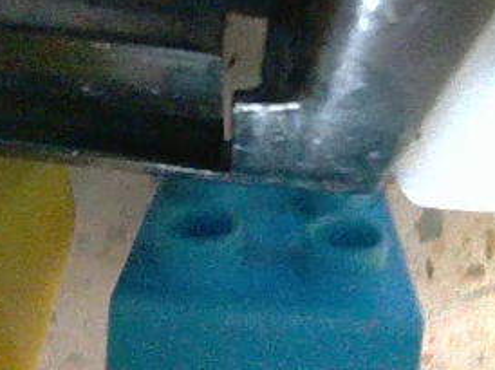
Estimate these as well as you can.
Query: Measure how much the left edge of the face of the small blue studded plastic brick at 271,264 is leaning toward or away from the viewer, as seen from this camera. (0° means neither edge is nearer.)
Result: 2 degrees toward
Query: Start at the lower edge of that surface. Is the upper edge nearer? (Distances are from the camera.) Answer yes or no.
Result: no
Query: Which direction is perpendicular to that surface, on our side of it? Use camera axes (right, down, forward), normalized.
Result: (0.01, -0.75, -0.66)
